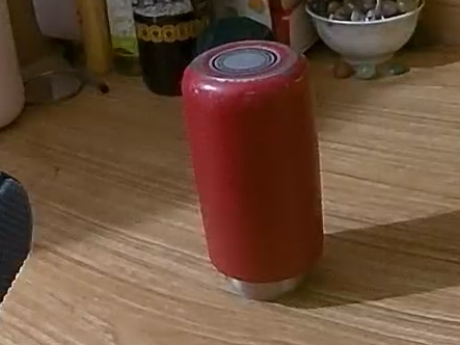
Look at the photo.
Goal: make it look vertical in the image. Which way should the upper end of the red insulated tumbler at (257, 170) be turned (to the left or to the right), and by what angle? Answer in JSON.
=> {"turn": "right", "degrees": 7}
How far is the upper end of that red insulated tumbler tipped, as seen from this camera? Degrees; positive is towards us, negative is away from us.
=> 31
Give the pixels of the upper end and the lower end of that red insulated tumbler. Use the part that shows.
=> (242, 41) and (274, 298)
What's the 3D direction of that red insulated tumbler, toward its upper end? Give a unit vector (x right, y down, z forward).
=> x=-0.12, y=-0.86, z=-0.49
